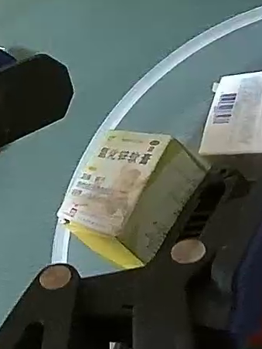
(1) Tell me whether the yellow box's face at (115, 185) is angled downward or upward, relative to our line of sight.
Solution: up
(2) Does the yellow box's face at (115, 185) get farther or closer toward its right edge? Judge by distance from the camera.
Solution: closer
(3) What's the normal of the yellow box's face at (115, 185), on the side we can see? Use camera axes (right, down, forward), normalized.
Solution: [-0.57, -0.55, -0.61]
